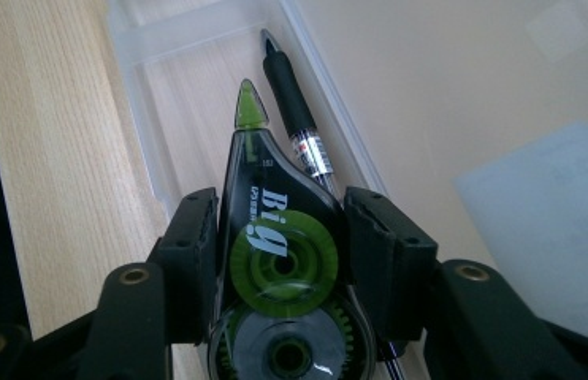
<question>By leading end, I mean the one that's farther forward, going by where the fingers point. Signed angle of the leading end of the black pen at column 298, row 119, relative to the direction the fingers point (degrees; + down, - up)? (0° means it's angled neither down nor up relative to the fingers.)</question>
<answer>-54</answer>
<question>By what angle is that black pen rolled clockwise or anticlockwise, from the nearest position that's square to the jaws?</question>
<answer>22° anticlockwise</answer>
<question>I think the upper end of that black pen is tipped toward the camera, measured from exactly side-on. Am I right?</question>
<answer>Nope</answer>
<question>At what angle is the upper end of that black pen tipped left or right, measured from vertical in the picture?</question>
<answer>23° left</answer>
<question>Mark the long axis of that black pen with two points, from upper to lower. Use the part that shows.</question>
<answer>column 261, row 30 and column 333, row 202</answer>
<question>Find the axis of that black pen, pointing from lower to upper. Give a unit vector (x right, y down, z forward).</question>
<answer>[-0.34, -0.90, 0.25]</answer>
